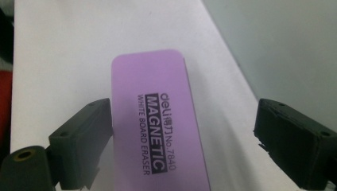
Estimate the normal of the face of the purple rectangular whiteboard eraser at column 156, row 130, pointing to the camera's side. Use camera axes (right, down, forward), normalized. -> [-0.04, -0.37, -0.93]
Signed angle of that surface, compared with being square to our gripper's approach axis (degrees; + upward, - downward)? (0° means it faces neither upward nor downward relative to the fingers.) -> 39
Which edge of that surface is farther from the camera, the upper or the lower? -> upper
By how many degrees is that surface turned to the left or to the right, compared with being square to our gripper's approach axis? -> left by 4 degrees
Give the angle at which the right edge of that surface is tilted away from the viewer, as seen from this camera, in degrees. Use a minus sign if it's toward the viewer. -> -6
